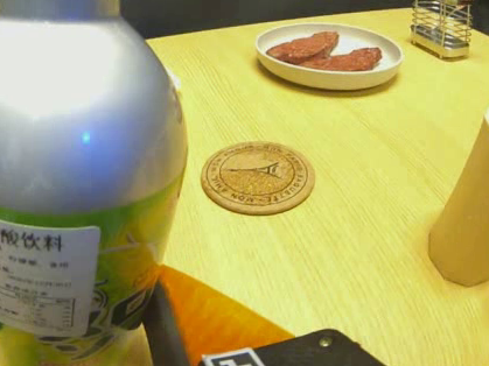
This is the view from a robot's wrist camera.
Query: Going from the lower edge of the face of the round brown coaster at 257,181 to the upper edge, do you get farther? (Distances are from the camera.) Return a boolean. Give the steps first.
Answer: Normal (right, down, forward): [0.05, -0.75, -0.66]
Result: True
